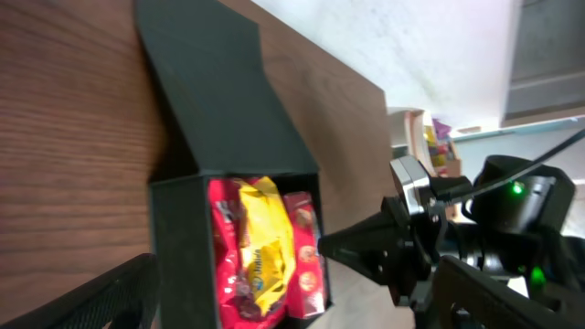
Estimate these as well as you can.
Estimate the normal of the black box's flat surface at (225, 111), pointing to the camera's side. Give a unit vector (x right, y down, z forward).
(0.69, -0.55, -0.47)

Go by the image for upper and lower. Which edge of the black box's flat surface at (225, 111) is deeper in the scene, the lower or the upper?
upper

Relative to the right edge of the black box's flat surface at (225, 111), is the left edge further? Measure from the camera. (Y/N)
N

